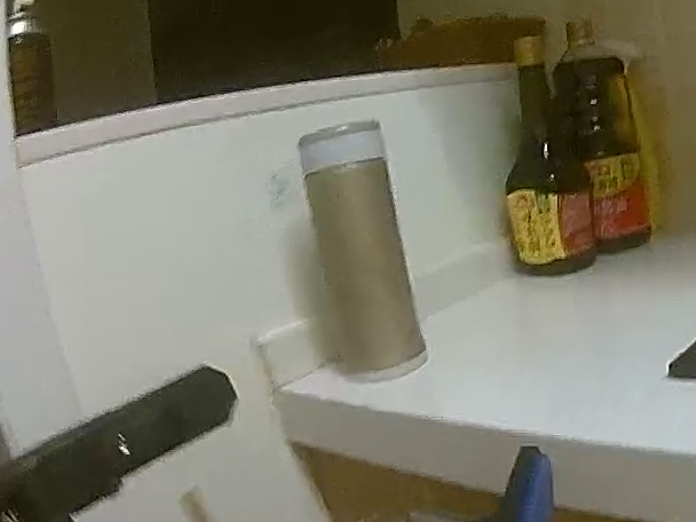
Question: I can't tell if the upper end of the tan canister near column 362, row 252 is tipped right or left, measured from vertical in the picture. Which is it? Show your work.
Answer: Ends: upper column 340, row 125; lower column 389, row 377
Result: left

